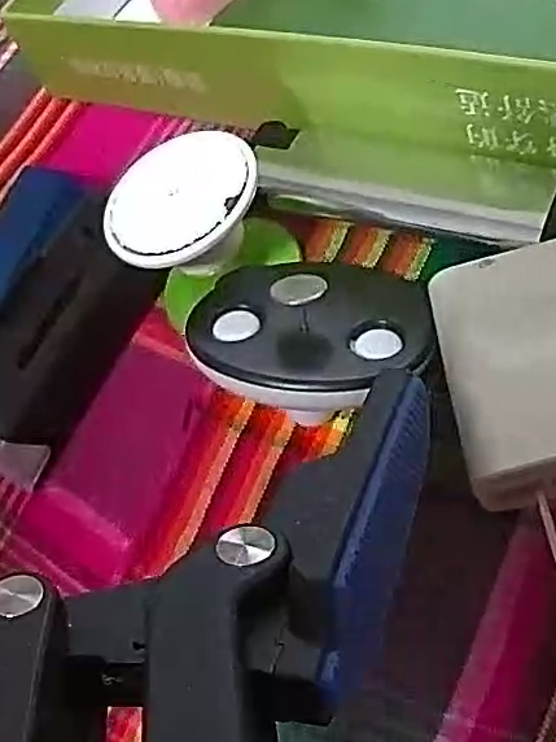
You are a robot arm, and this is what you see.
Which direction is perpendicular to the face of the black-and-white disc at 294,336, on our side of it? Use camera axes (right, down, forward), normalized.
(-0.21, -0.66, -0.72)
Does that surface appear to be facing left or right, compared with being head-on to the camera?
Left
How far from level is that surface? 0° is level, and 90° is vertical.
17°
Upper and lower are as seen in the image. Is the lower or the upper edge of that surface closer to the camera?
The lower edge
